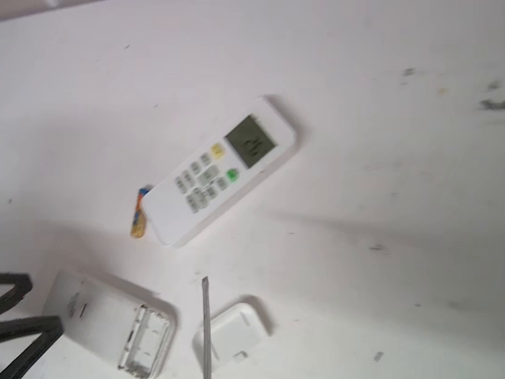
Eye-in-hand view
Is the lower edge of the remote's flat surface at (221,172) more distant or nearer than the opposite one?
nearer
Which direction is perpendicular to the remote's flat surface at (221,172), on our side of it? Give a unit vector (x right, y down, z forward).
(-0.25, -0.43, -0.87)
